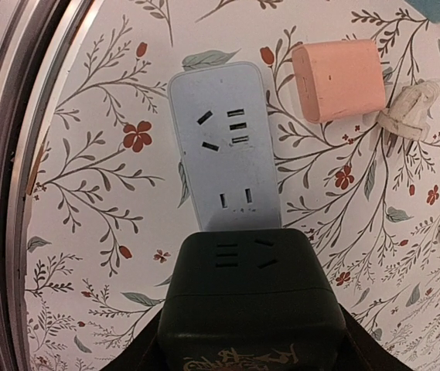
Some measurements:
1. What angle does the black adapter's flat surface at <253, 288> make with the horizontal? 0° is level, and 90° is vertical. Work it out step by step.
Normal (right, down, forward): [-0.08, -0.93, -0.36]
Up: [0.04, 0.33, -0.94]
Result: 88°.
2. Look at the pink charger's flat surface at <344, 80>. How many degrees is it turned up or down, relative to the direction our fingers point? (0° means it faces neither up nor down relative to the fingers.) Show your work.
Normal (right, down, forward): [0.04, 0.34, -0.94]
Fingers: [0.09, -0.42, 0.90]
Result: Up by 5°.
